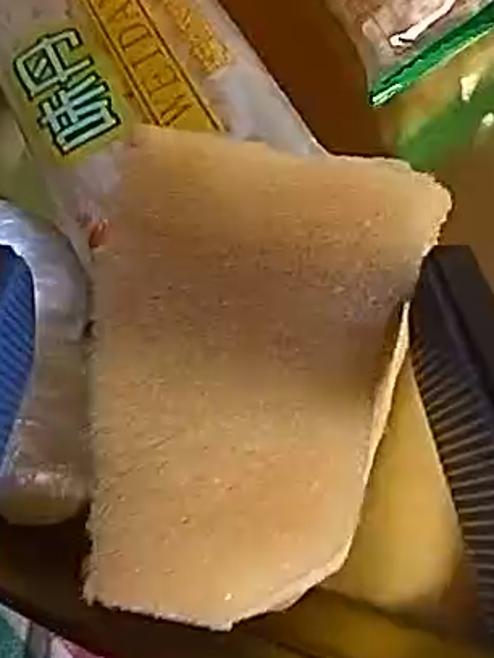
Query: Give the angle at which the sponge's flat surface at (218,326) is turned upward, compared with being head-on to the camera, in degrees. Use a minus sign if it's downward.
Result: 6
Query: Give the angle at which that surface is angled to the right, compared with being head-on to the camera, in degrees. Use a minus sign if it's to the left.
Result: -18
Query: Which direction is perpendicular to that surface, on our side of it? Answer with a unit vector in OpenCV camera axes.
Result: (-0.29, -0.09, -0.95)
